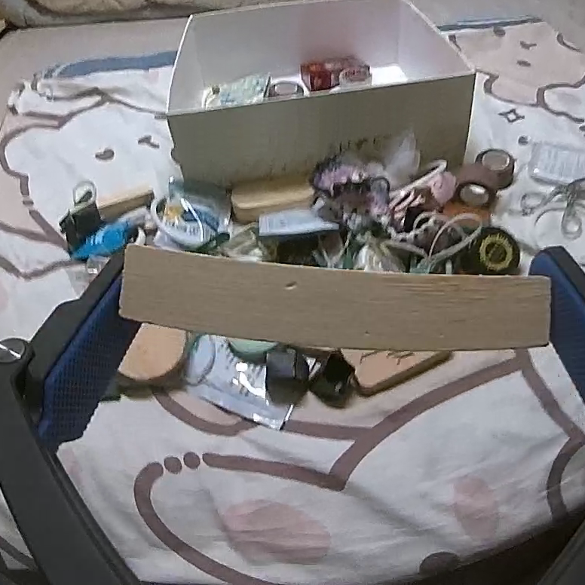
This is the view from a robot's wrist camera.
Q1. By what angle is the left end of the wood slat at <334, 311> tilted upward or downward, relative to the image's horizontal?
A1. 4 deg upward

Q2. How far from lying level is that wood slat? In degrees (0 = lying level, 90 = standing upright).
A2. 6 deg

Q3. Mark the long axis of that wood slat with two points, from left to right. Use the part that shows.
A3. <121, 281> and <550, 312>

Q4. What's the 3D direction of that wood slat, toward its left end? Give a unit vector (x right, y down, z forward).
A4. [-0.99, -0.09, 0.04]

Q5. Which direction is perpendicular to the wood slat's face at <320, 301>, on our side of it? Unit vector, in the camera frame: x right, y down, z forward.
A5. [-0.04, 0.03, -1.00]

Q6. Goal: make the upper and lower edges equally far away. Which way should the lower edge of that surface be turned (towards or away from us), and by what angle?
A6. turn it 3 deg towards us

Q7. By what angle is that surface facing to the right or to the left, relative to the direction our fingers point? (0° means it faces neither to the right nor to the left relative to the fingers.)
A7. 3 deg to the right

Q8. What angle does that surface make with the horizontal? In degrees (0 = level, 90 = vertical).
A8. 38 deg

